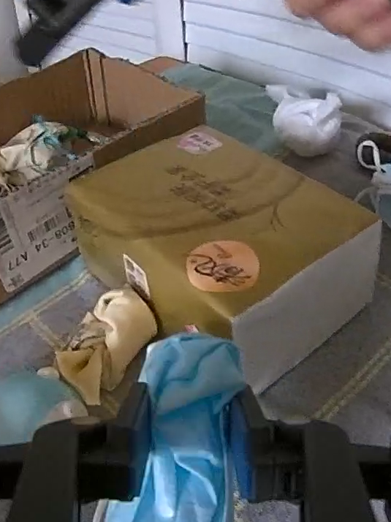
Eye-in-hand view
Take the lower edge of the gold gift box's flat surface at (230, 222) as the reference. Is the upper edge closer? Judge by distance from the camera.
nope
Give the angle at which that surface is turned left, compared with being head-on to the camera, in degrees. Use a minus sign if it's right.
3
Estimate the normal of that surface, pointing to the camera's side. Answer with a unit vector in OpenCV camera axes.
[-0.07, -0.74, -0.67]
